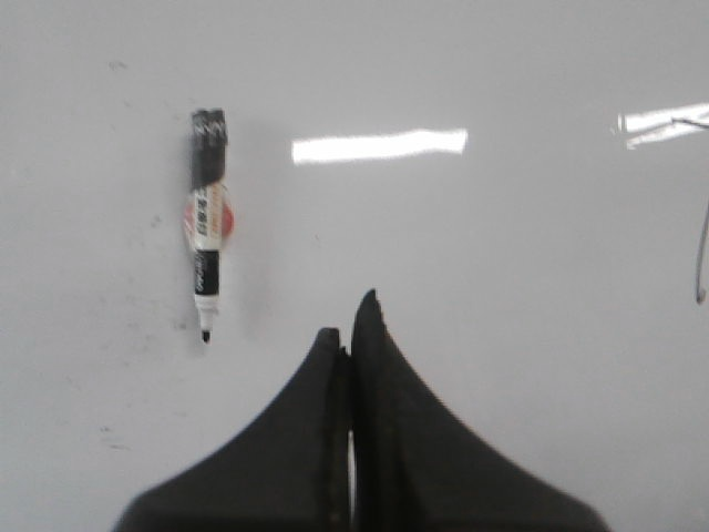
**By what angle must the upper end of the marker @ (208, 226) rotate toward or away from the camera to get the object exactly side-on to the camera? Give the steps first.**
Ends: upper (209, 109); lower (205, 342)
Axis, lower to upper (right, down, forward): [0.06, -0.98, -0.20]
Result: turn it away from the camera by 8°

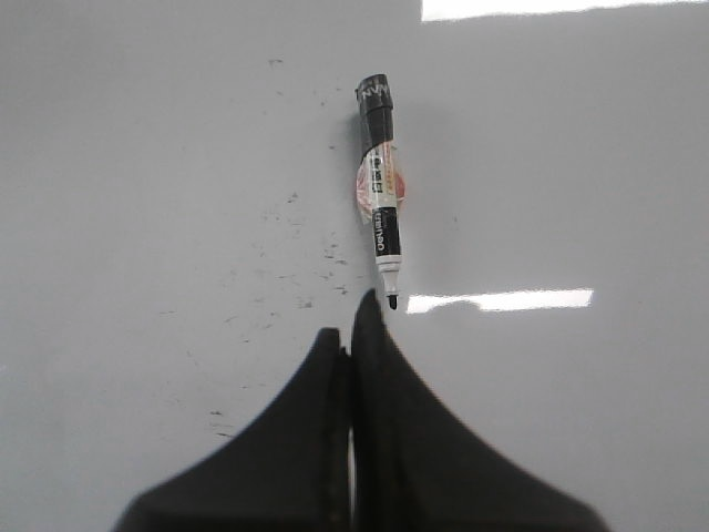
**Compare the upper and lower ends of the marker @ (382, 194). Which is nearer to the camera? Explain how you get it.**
Ends: upper (371, 75); lower (393, 308)
Axis, lower to upper (right, down, forward): [-0.09, -0.99, 0.07]
Result: the lower end

